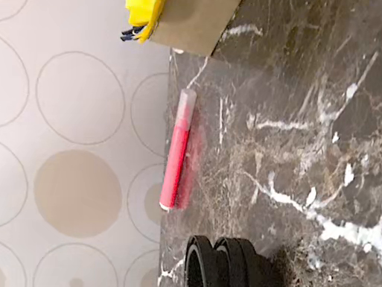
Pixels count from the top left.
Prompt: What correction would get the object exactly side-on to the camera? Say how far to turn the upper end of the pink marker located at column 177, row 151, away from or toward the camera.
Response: turn it away from the camera by 25 deg

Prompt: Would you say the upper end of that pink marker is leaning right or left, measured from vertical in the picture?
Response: right

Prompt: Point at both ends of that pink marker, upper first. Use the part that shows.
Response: column 189, row 88 and column 165, row 210

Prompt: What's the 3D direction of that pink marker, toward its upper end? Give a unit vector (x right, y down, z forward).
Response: x=0.23, y=-0.89, z=-0.40

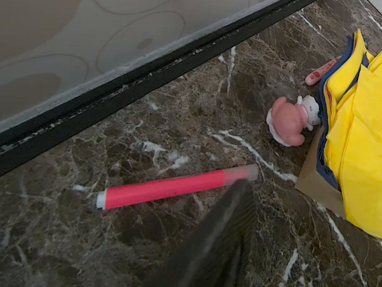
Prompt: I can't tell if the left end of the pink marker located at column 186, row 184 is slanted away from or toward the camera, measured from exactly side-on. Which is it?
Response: toward

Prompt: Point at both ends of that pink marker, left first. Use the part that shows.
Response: column 96, row 203 and column 258, row 170

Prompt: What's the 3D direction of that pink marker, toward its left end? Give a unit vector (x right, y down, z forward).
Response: x=-0.99, y=0.05, z=-0.16

